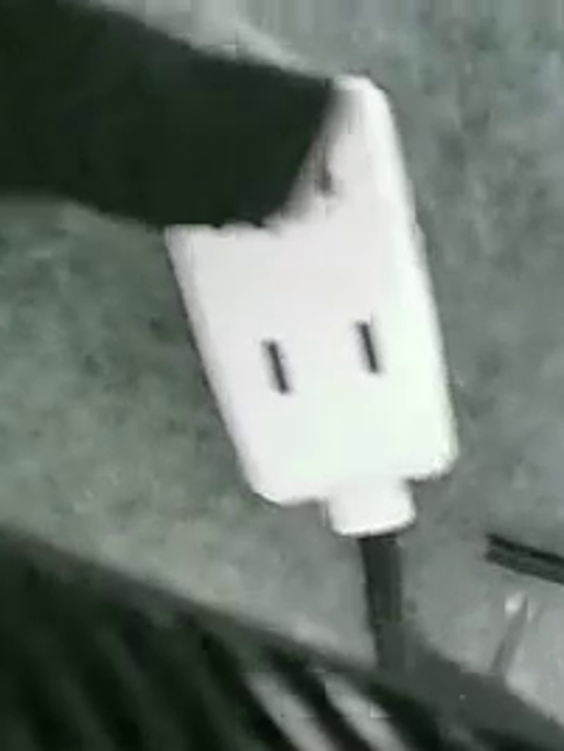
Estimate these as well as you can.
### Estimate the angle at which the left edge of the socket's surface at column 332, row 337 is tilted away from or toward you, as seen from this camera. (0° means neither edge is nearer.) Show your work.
Normal (right, down, forward): [-0.03, 0.17, -0.98]
Result: 0°

